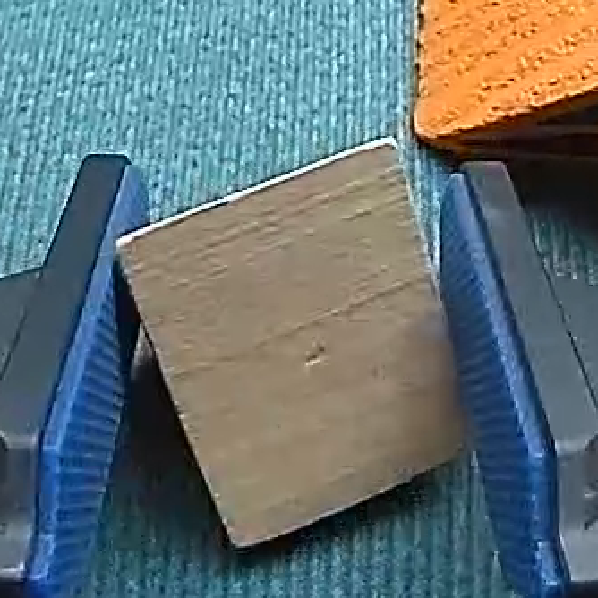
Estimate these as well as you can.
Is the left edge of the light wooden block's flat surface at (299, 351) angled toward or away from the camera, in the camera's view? Toward the camera.
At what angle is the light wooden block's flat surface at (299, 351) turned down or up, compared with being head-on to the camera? Down by 17 deg.
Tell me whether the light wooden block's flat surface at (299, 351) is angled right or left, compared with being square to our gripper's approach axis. Right.
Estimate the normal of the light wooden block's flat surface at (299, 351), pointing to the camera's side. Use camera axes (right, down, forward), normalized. (0.24, 0.24, -0.94)
